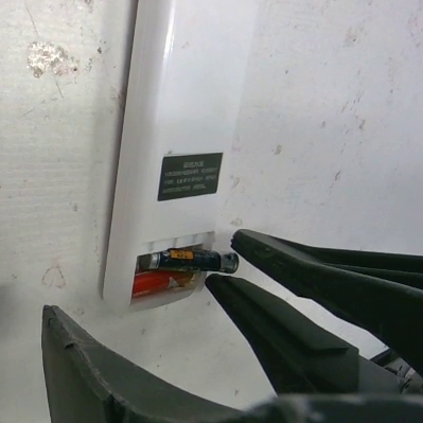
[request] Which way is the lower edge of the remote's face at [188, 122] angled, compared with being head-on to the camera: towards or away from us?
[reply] away
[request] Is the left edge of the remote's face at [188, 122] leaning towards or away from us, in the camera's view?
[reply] towards
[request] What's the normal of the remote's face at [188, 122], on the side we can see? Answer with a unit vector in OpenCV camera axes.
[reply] x=0.81, y=0.23, z=-0.54
